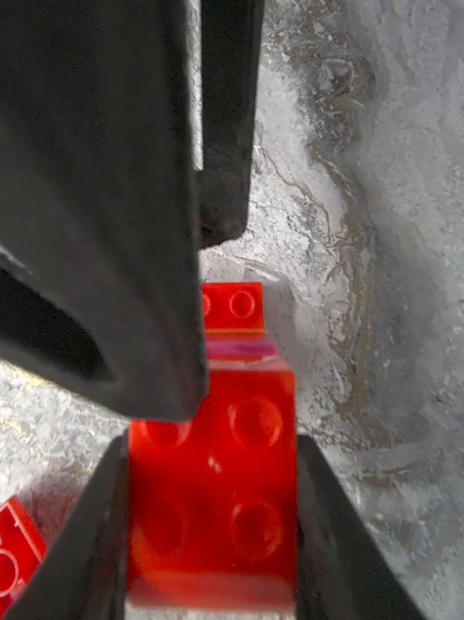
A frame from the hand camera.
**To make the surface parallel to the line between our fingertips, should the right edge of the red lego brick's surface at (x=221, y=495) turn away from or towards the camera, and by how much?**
turn it 3 degrees away from the camera

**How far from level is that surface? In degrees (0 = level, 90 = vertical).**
8 degrees

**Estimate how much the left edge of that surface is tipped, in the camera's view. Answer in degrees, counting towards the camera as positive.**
-3

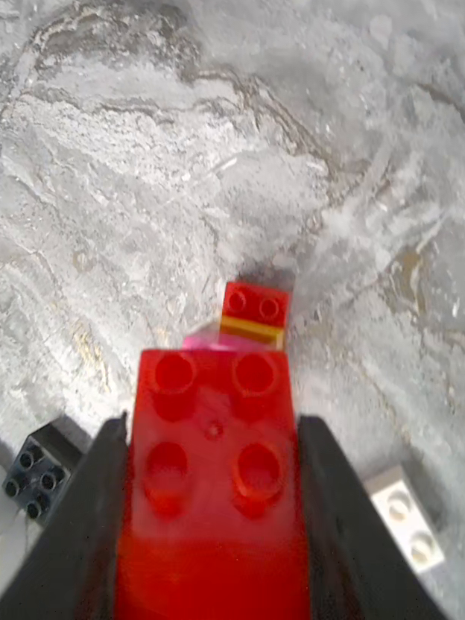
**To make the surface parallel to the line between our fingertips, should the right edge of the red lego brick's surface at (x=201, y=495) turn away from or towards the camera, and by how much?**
0 degrees

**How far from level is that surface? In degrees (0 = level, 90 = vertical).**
31 degrees

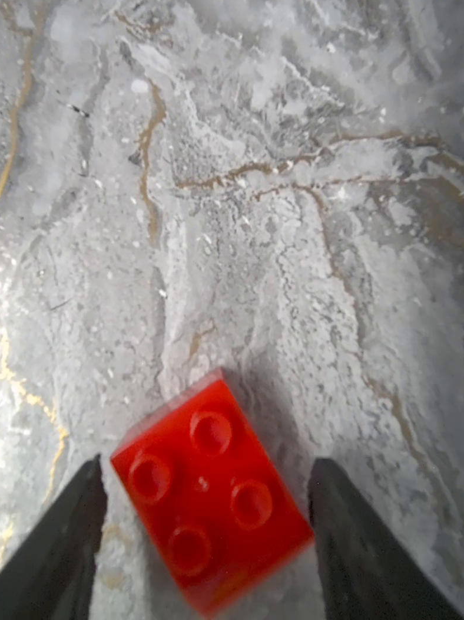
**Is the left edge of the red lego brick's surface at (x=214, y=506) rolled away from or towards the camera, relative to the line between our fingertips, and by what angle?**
3 degrees towards the camera

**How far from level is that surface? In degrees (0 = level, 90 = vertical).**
4 degrees

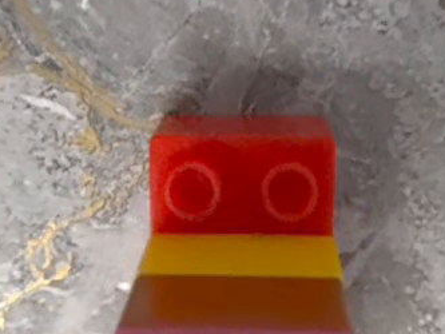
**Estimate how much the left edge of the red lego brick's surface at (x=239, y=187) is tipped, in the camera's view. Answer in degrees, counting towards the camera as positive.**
-2

